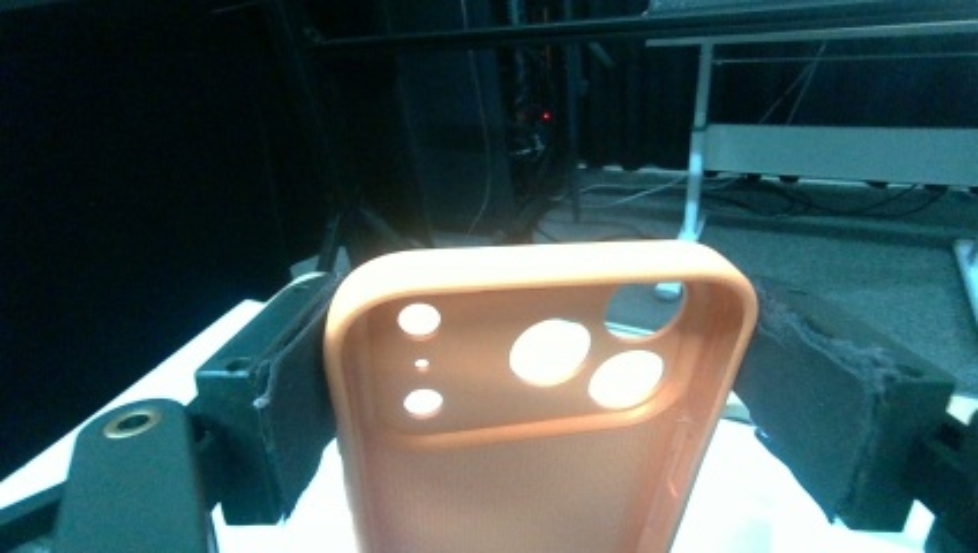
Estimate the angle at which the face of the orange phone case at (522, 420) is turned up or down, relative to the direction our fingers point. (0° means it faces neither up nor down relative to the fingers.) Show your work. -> Normal (right, down, forward): (0.10, 0.38, -0.92)
Fingers: (-0.01, -0.31, 0.95)
Result: down by 4 degrees
